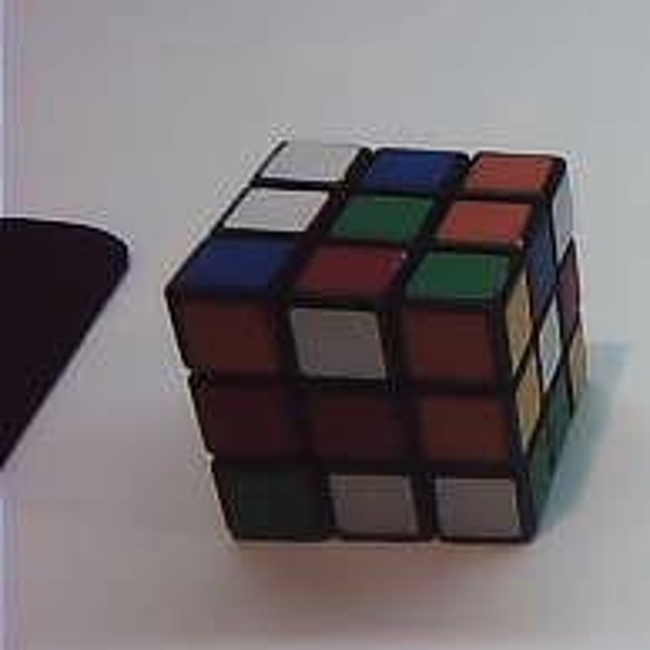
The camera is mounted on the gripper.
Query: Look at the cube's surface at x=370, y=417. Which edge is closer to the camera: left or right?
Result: right
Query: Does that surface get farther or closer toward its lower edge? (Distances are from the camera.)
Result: farther
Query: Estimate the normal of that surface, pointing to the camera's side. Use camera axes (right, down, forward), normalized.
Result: x=-0.29, y=0.56, z=-0.78
